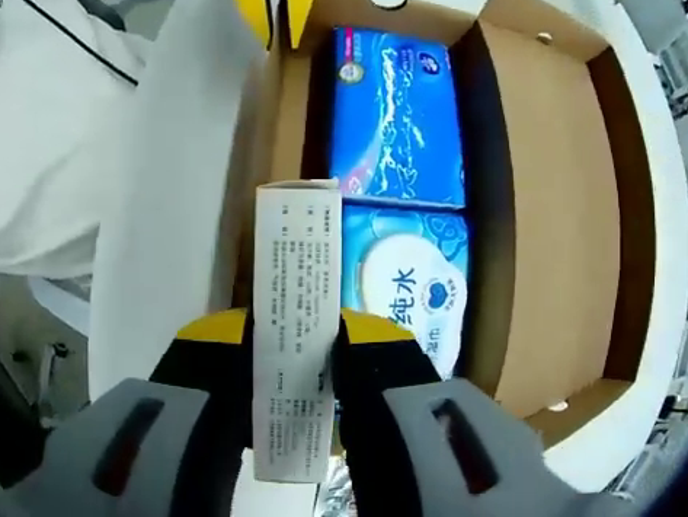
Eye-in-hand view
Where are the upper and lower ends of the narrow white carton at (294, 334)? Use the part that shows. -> (296, 180) and (289, 482)
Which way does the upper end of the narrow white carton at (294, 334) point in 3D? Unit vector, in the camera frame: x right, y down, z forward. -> [0.00, -1.00, -0.04]
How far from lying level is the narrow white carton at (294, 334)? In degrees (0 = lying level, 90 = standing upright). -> 3°
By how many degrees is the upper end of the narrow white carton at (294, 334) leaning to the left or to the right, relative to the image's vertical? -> 1° to the right
